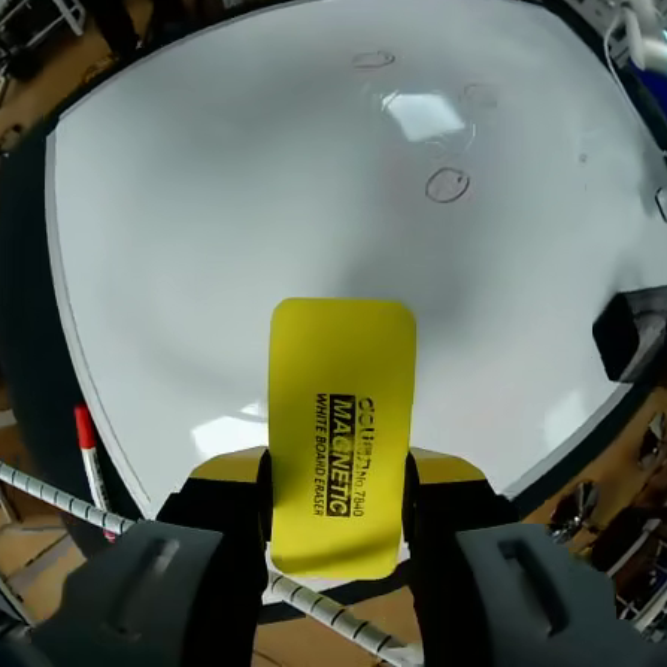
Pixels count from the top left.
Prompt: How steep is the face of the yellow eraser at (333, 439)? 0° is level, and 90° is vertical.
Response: 7°.

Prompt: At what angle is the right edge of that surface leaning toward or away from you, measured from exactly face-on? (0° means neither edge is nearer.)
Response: 1° toward me.

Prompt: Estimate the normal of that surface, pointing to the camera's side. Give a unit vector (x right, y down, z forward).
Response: [-0.02, -0.09, -1.00]

